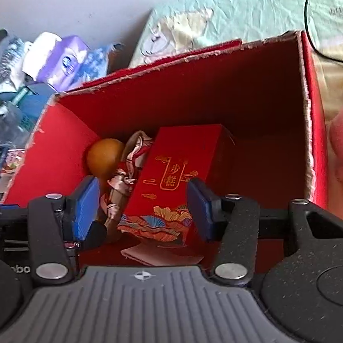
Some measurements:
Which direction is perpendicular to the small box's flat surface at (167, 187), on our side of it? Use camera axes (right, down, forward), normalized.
(-0.48, -0.46, -0.75)

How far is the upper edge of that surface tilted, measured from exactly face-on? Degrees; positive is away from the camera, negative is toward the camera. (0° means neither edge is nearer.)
29

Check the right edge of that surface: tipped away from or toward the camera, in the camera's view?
toward

